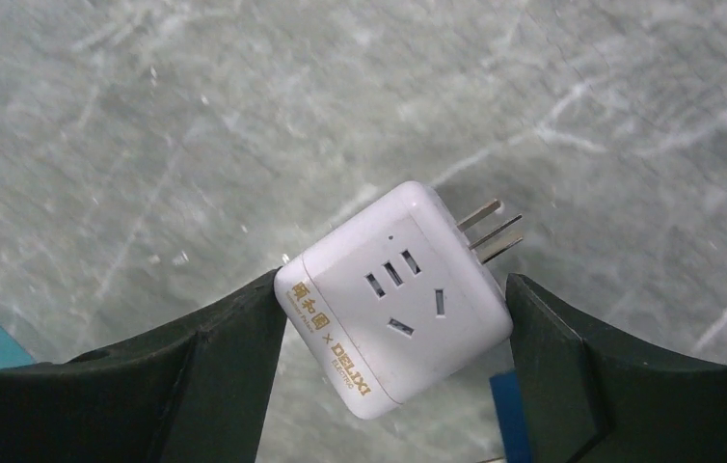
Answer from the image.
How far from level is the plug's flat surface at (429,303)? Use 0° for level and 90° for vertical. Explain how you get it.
Normal (right, down, forward): [-0.22, 0.07, -0.97]
Up: [-0.20, 0.07, -0.98]
Result: 1°

